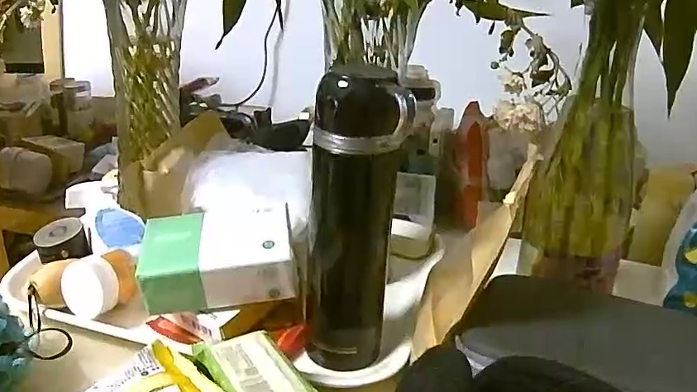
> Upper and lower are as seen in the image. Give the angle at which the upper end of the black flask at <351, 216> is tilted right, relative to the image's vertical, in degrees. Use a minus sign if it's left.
5
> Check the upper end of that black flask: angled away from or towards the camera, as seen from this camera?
towards the camera
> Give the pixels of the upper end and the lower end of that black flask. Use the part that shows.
<367, 64> and <338, 370>
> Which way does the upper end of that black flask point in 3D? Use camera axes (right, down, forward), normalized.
x=0.08, y=-0.91, z=-0.41
